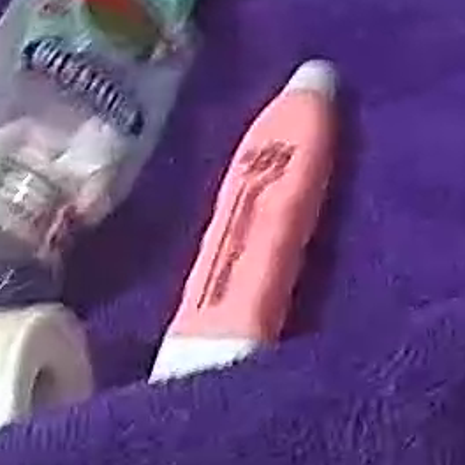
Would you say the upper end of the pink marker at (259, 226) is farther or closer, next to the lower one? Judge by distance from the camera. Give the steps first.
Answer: Ends: upper (325, 63); lower (201, 393)
Axis, lower to upper (right, down, forward): (0.25, -0.66, 0.71)
Result: farther
